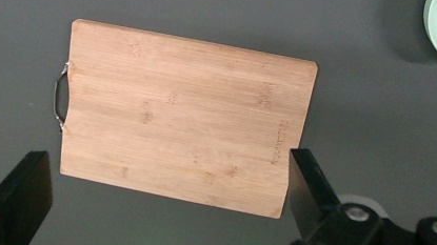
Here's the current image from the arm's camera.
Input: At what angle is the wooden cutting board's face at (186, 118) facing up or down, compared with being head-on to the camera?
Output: 26° down
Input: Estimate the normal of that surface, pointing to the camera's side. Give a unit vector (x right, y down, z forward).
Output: (-0.05, 0.45, -0.89)
